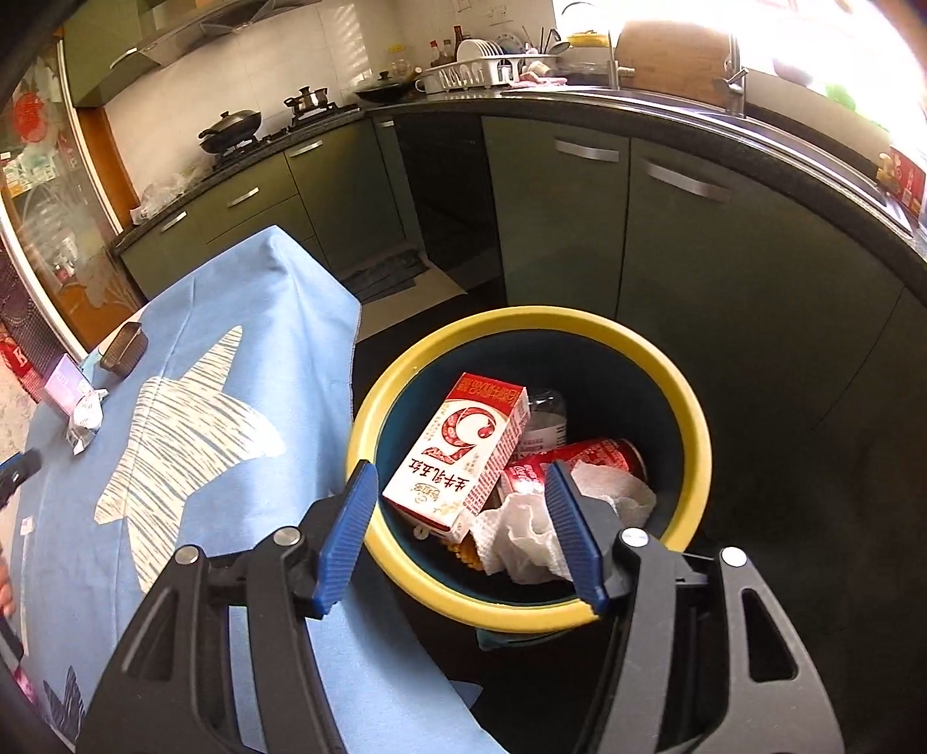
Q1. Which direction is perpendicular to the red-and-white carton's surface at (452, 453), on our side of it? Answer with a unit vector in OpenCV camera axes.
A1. [-0.19, -0.65, -0.73]

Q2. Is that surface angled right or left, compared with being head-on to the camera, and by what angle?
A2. Left by 14°

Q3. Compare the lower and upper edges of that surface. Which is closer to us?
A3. Lower

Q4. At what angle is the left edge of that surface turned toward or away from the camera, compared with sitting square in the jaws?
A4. Away by 12°

